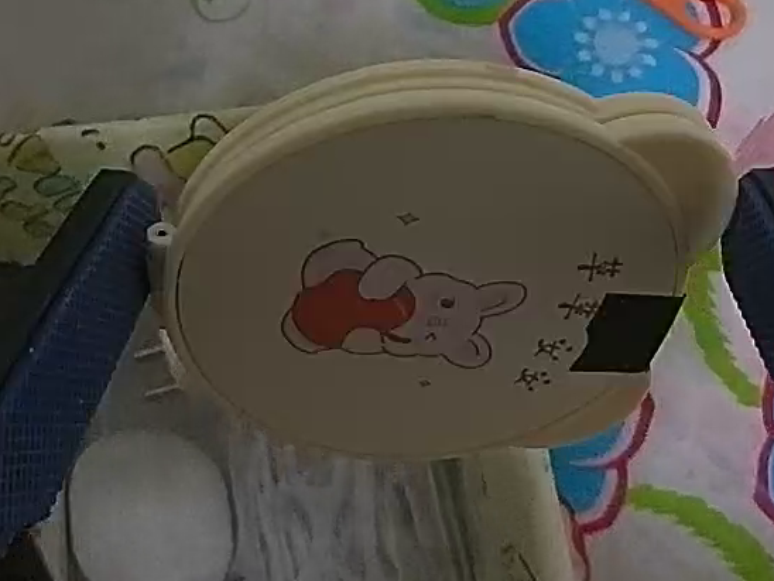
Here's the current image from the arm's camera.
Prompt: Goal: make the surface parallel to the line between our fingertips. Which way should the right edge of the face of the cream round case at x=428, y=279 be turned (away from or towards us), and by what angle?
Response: Turn it 6° towards us

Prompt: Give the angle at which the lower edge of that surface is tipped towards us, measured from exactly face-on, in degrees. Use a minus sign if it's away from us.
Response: -42

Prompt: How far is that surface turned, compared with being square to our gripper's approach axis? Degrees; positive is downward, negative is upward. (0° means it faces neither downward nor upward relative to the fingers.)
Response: 6

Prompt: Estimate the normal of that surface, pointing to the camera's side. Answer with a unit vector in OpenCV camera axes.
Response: [0.06, 0.68, -0.73]

